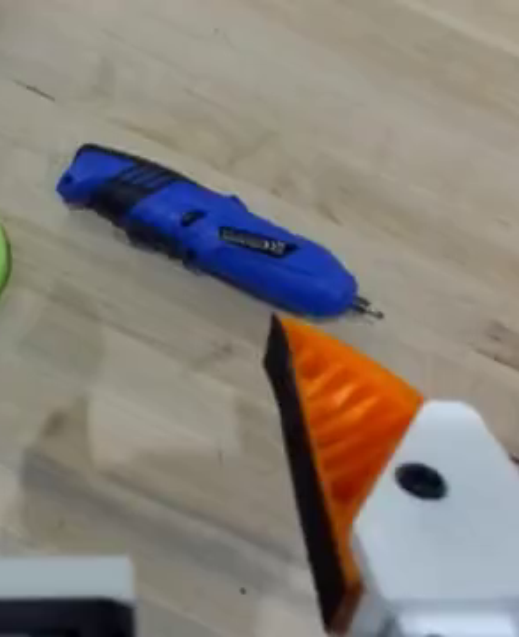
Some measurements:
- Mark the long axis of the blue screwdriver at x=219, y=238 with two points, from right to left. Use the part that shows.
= x=380, y=317 and x=67, y=163
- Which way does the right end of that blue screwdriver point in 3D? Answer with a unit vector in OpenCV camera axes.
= (0.88, 0.46, 0.10)
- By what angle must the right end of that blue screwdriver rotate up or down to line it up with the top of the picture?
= Turn it 26° up
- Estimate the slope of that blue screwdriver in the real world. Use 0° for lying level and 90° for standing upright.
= 2°
